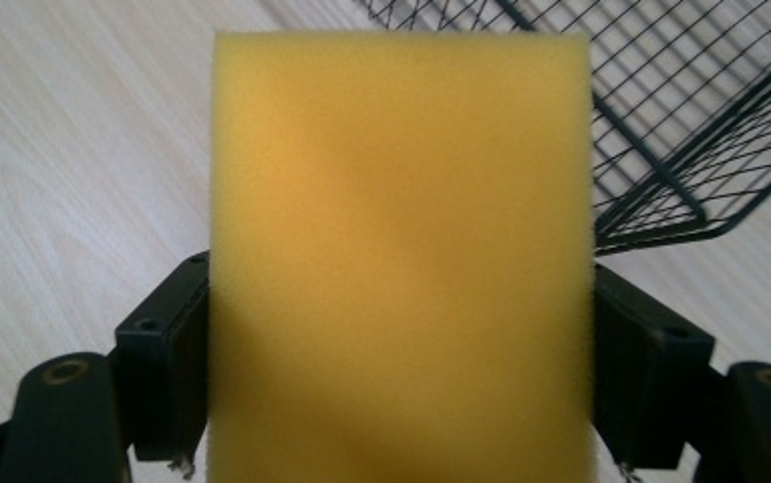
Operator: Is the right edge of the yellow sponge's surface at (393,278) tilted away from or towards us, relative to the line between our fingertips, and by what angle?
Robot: 0°
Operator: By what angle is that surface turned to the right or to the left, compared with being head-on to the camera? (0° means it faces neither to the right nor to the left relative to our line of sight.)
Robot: 6° to the right
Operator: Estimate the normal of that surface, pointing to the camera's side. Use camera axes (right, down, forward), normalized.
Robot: [0.09, 0.01, -1.00]
